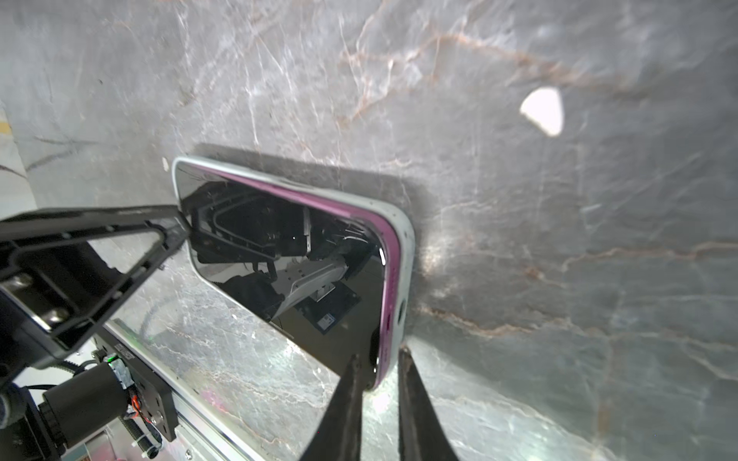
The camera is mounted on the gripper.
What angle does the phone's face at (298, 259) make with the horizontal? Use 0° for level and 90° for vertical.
2°.
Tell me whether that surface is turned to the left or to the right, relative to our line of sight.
Left.
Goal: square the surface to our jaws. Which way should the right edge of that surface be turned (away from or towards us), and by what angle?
Turn it 31° away from us.
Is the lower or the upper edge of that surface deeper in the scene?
Lower.
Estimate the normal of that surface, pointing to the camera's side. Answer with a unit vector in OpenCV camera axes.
x=-0.53, y=0.29, z=-0.80
